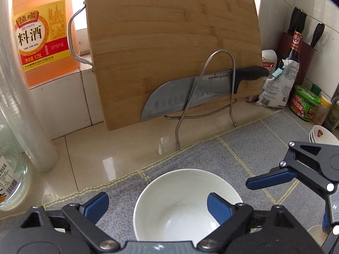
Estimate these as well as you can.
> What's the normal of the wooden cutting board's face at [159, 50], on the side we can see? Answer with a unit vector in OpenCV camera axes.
[0.52, 0.25, -0.82]
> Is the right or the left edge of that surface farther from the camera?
The right edge.
